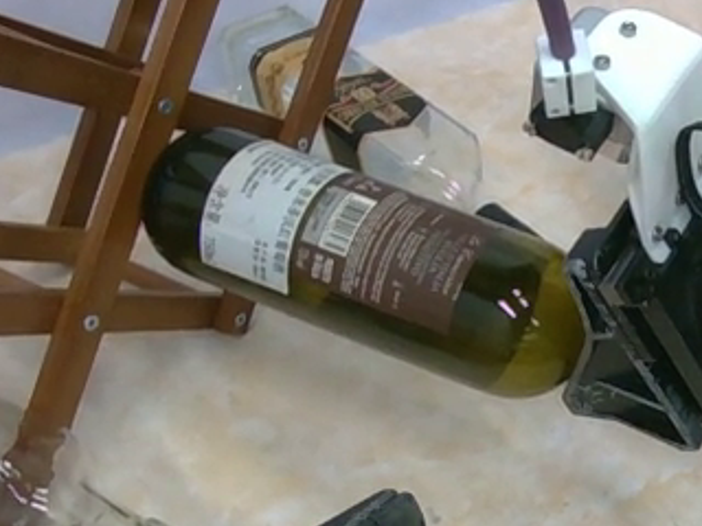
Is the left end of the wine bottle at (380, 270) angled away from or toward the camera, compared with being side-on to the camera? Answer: Away.
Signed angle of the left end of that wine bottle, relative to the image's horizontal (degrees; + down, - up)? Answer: -23
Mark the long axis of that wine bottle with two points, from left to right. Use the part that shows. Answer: (151, 173) and (578, 355)
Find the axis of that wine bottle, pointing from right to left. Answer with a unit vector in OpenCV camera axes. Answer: [-0.79, -0.34, 0.52]
